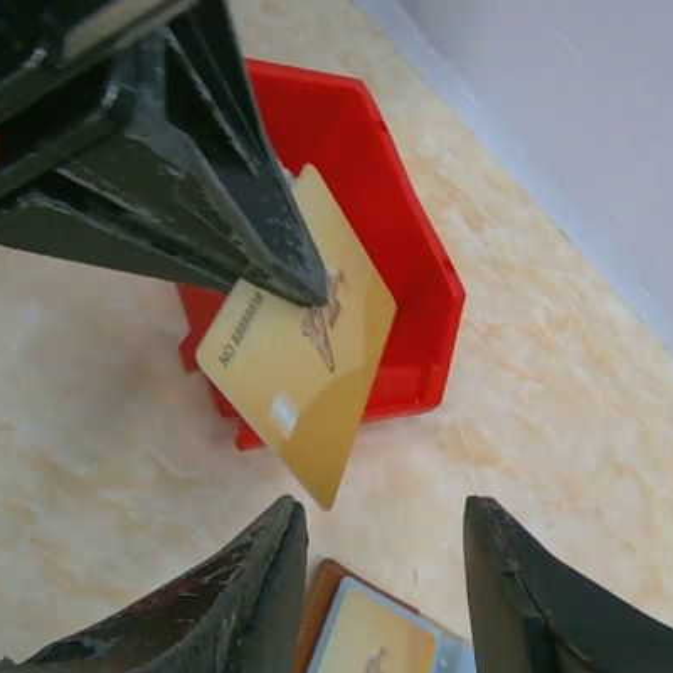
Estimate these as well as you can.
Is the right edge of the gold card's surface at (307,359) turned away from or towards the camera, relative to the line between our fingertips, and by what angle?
Away from the camera by 58 degrees
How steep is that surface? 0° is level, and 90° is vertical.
26 degrees
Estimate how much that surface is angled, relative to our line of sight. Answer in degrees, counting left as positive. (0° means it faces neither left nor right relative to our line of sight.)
-54
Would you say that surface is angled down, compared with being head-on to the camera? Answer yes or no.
No
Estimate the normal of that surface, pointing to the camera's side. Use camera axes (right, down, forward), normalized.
[0.80, -0.27, -0.53]
